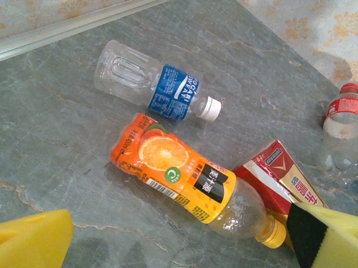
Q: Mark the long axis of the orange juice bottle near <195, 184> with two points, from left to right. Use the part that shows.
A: <121, 132> and <282, 243>
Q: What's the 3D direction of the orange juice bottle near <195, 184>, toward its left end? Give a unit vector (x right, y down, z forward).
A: [-0.81, -0.58, -0.06]
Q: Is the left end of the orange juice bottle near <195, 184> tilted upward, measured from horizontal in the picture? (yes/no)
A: Yes.
